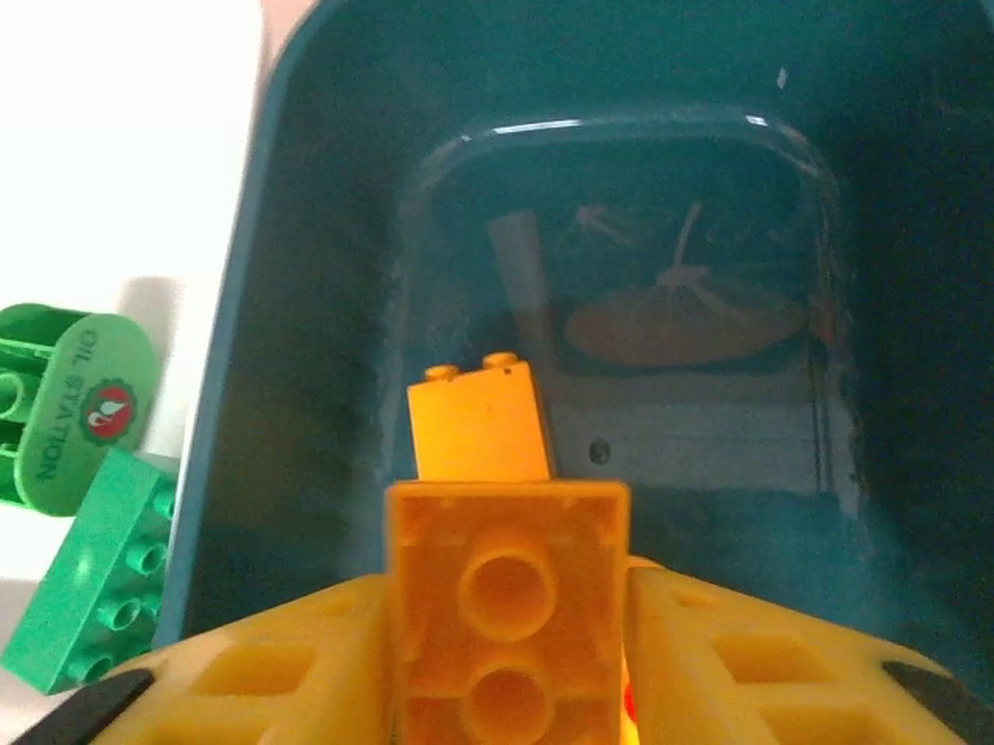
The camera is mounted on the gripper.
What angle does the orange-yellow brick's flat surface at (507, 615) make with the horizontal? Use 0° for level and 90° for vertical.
20°
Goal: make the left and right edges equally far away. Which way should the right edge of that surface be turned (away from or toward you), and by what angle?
turn it 1° toward me
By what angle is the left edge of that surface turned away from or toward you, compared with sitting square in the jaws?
1° toward me
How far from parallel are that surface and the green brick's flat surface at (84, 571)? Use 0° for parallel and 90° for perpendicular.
20°
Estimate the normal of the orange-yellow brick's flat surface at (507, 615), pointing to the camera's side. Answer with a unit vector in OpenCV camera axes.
(0.00, 0.03, -1.00)
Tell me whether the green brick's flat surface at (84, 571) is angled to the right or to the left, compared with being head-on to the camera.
to the left
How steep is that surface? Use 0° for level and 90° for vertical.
3°
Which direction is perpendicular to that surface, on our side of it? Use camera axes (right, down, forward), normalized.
(-0.16, -0.26, -0.95)
